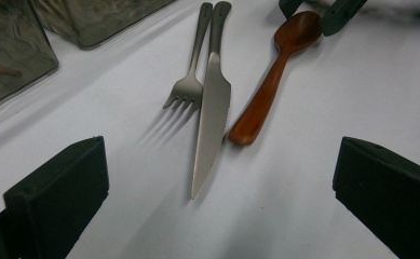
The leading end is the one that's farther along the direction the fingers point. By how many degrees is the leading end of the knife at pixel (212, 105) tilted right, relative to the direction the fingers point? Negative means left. 6
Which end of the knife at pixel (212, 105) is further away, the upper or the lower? The upper end
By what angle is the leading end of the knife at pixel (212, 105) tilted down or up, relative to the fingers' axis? Up by 34°
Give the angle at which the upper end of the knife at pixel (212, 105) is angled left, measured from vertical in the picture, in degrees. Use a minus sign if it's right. -4
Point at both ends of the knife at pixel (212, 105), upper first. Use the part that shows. (219, 1) and (204, 200)
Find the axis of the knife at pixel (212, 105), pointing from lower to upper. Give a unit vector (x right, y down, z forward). (0.06, -0.78, 0.62)
